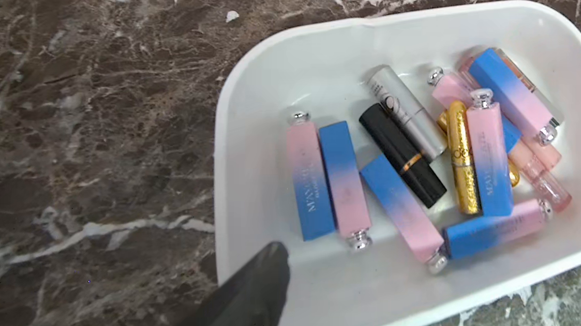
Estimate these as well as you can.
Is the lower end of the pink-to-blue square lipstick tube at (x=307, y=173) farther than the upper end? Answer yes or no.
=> No
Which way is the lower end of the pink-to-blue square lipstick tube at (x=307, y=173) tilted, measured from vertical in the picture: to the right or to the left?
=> To the right
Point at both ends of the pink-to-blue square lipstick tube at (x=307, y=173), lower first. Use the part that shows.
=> (x=320, y=236) and (x=295, y=113)
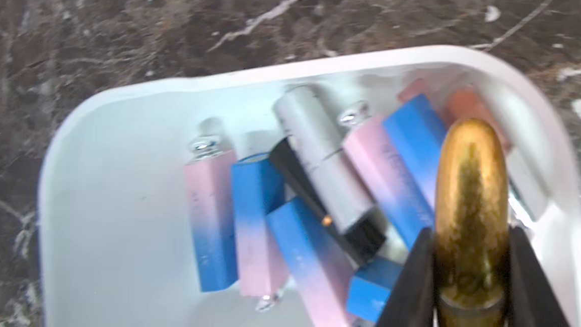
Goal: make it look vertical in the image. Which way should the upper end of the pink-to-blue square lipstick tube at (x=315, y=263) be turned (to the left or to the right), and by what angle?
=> Turn it 29° to the right
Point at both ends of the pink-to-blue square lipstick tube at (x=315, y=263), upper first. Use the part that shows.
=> (x=282, y=204) and (x=350, y=326)
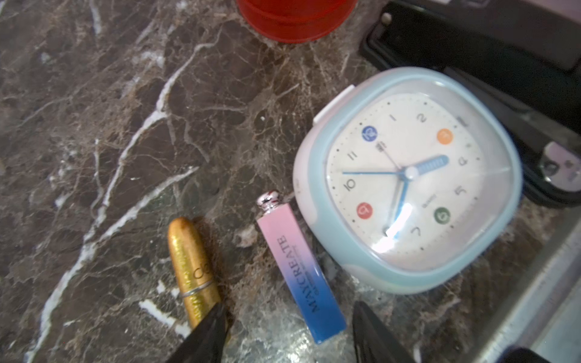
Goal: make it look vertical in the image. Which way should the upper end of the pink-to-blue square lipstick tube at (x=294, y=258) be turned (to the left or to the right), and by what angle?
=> Turn it 26° to the right
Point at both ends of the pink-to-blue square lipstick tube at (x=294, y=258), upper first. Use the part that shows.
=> (x=263, y=194) and (x=332, y=337)
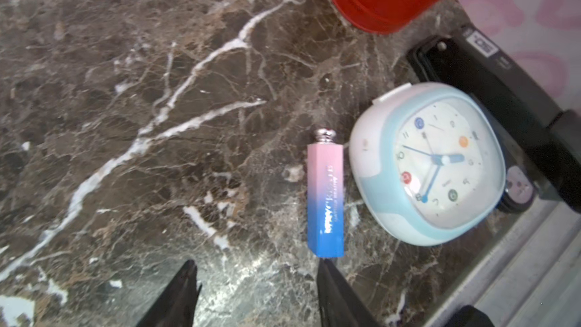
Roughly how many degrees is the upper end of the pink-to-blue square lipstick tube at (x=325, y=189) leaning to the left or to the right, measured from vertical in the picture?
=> 1° to the left
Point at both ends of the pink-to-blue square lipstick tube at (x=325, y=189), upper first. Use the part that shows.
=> (x=324, y=128) and (x=326, y=258)
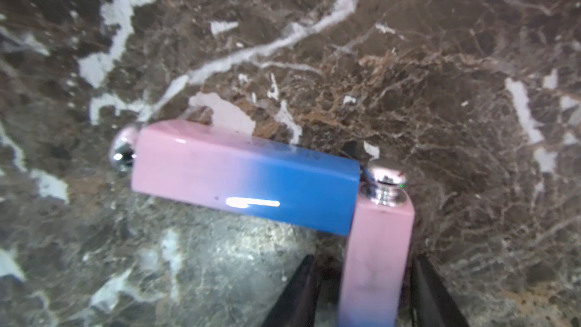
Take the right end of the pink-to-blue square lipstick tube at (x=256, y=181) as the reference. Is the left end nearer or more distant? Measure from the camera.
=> More distant
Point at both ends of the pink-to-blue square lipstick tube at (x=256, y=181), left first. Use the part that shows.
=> (x=130, y=150) and (x=355, y=205)
